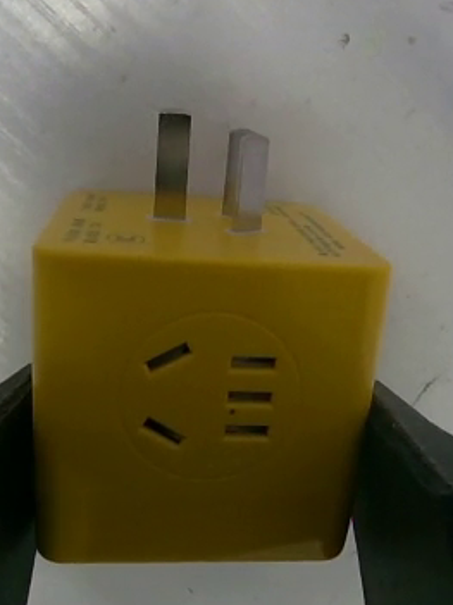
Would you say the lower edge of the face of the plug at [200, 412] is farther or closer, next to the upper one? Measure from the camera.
farther
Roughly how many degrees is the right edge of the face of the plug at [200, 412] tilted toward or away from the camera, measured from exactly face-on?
6° away from the camera
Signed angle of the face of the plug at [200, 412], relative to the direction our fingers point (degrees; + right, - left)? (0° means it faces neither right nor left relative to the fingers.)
10
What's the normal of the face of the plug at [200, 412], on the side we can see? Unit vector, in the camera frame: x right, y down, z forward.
[0.13, 0.31, -0.94]
